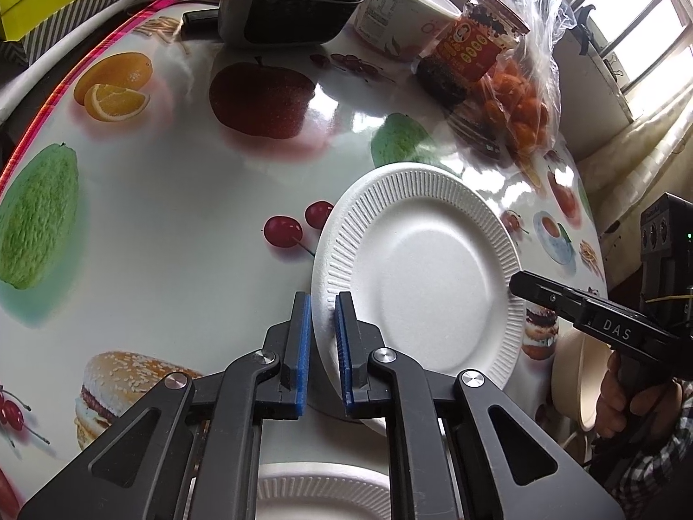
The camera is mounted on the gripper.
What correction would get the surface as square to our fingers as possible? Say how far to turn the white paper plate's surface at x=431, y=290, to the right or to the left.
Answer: Turn it to the left by 20°.
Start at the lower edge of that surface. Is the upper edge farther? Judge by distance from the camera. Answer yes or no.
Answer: Yes.
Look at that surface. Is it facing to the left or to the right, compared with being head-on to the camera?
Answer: To the right.
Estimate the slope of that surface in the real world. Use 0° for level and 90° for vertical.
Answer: 4°.
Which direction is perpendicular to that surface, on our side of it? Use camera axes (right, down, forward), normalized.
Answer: x=0.39, y=-0.20, z=-0.90
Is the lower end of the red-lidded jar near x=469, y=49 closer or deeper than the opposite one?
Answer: Deeper.
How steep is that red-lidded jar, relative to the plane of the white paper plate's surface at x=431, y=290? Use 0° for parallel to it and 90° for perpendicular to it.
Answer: 85°.
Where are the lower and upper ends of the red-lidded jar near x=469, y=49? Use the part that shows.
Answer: x=429, y=93 and x=508, y=7
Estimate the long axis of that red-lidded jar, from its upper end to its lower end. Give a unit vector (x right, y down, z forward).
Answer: x=-0.43, y=0.26, z=0.86
